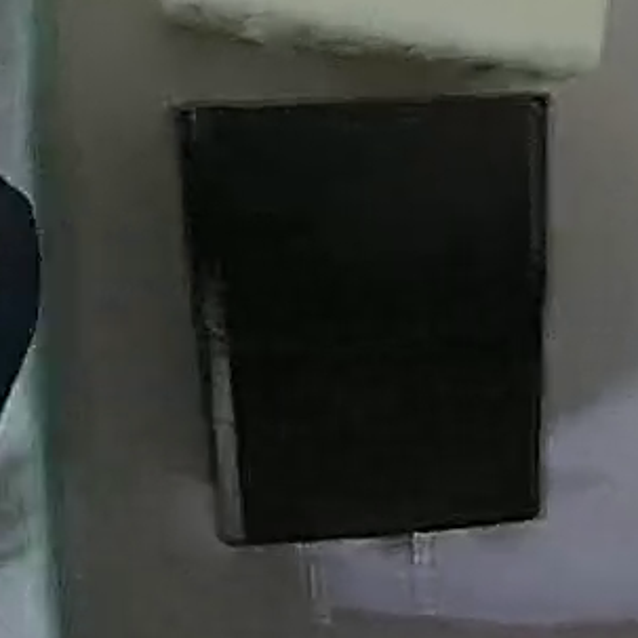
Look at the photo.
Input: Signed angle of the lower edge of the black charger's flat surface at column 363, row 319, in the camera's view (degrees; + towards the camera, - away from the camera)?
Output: -9
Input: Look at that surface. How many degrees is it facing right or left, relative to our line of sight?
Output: Right by 10°.
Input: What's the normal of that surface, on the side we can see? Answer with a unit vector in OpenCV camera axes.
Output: (0.14, 0.15, -0.98)
